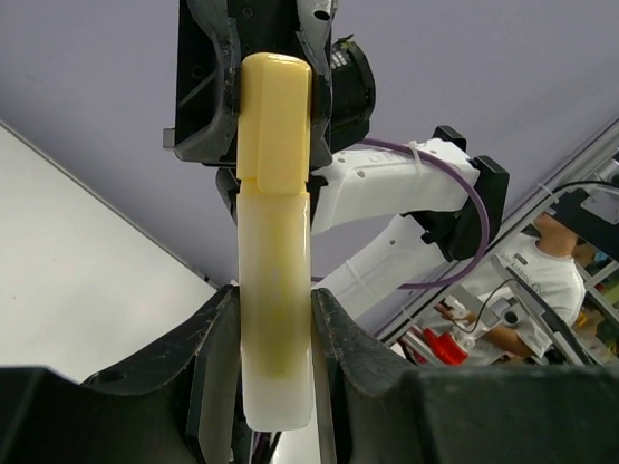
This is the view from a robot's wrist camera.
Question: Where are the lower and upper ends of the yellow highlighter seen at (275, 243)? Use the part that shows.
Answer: (273, 431) and (278, 54)

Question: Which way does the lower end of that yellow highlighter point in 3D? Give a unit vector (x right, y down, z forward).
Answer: x=-0.02, y=1.00, z=0.06

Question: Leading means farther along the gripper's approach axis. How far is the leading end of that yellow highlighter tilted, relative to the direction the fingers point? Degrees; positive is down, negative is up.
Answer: -45

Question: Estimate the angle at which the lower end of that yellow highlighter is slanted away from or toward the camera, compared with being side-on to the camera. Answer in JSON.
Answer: {"direction": "away", "degrees": 6}

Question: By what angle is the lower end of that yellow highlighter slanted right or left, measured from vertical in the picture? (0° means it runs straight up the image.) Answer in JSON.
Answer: {"direction": "left", "degrees": 1}

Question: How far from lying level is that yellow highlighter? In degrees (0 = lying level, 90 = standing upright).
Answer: 46 deg

